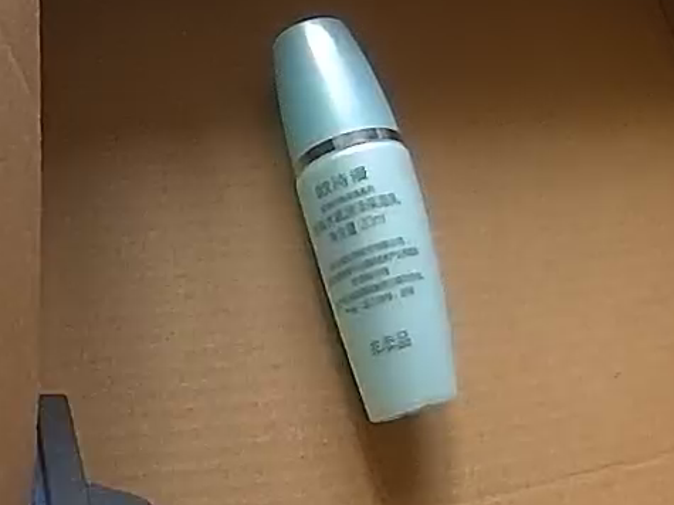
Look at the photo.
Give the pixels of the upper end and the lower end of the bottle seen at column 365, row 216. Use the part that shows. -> column 305, row 21 and column 411, row 414
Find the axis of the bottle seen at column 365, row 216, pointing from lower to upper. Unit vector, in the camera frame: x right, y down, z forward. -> x=-0.25, y=-0.95, z=0.20
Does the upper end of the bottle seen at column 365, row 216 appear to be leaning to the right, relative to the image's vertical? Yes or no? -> no
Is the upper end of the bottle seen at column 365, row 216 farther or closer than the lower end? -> farther
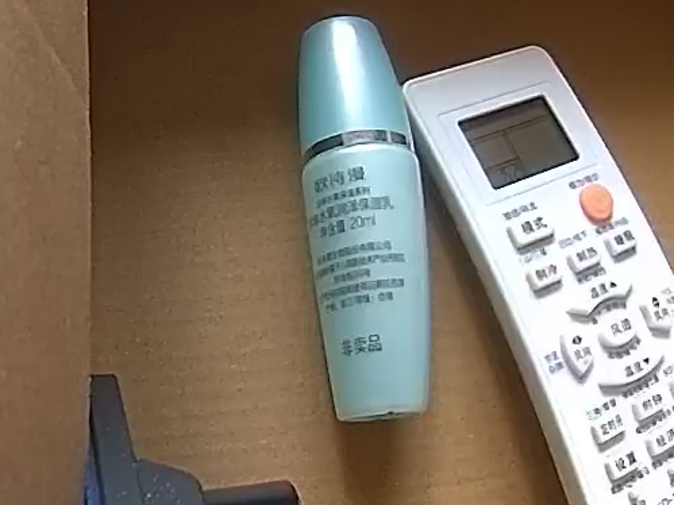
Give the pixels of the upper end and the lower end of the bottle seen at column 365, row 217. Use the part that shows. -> column 337, row 16 and column 380, row 418
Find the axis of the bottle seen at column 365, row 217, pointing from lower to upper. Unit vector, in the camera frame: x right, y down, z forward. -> x=-0.09, y=-0.96, z=0.25
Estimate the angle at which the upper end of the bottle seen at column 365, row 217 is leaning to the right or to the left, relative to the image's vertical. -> 6° left
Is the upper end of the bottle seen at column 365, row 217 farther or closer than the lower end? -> farther
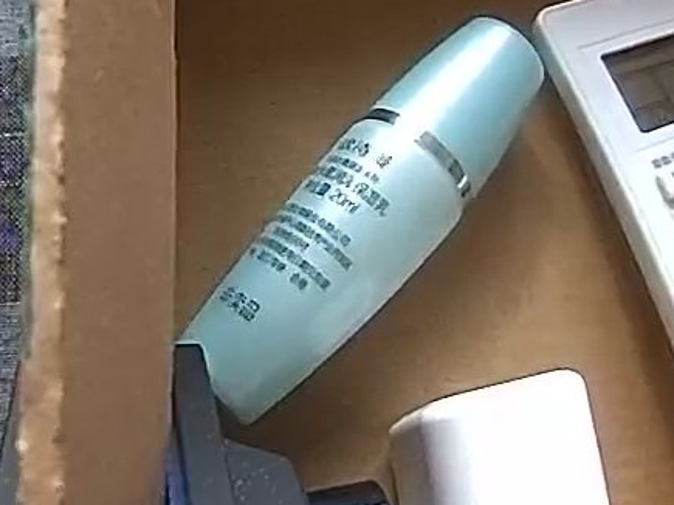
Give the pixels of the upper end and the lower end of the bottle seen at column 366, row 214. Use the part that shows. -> column 515, row 28 and column 209, row 393
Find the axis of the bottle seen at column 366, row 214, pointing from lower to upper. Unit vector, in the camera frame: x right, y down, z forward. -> x=0.63, y=-0.74, z=0.23
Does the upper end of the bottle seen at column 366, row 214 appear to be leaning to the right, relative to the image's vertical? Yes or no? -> yes
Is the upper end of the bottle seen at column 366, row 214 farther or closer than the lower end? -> farther
